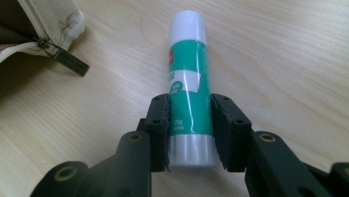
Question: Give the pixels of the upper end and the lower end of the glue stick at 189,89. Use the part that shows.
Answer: 185,10 and 192,166

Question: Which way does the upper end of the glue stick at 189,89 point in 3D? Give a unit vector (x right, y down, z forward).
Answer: (-0.01, -0.92, 0.39)

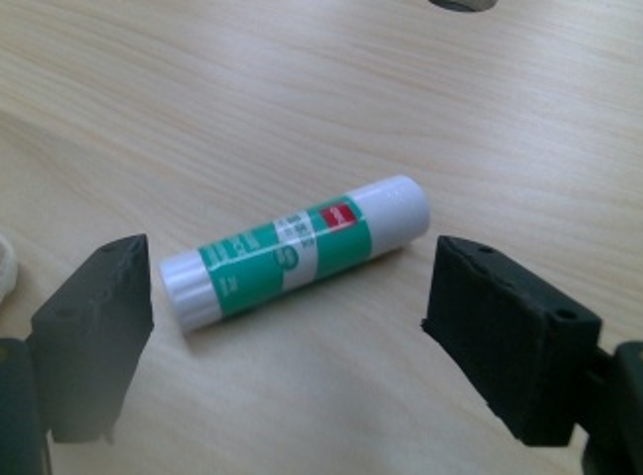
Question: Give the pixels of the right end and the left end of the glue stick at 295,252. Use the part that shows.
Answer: 426,199 and 170,302

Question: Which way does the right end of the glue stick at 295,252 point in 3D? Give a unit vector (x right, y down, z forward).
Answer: (0.87, -0.35, 0.36)

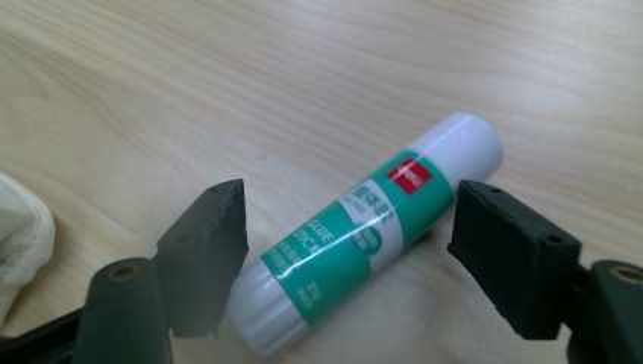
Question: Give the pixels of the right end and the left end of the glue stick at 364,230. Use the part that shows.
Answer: 486,122 and 242,336

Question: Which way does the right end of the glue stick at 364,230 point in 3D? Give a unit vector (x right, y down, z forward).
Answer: (0.76, -0.61, 0.24)

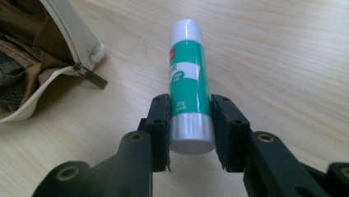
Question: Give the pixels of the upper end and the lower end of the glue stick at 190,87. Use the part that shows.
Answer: 187,19 and 192,153

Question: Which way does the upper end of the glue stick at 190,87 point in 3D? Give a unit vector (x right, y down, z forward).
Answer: (0.02, -0.85, 0.53)

